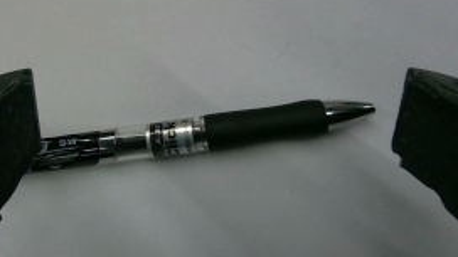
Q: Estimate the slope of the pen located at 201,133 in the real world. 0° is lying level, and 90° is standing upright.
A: 0°
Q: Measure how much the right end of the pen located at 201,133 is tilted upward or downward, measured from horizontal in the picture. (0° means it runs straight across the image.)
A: 8° up
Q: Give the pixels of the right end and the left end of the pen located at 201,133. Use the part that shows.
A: 374,107 and 32,158
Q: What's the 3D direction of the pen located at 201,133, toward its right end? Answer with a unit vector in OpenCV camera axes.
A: (0.99, -0.16, 0.01)
